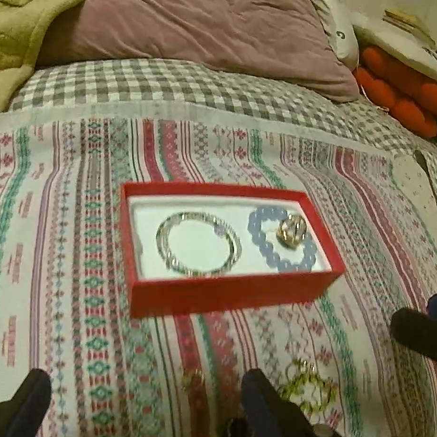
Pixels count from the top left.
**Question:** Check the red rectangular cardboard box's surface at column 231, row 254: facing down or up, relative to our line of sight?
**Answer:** Up

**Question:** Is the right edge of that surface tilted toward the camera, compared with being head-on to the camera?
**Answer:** No

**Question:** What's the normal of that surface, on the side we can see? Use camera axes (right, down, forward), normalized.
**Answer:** (0.26, -0.62, -0.74)

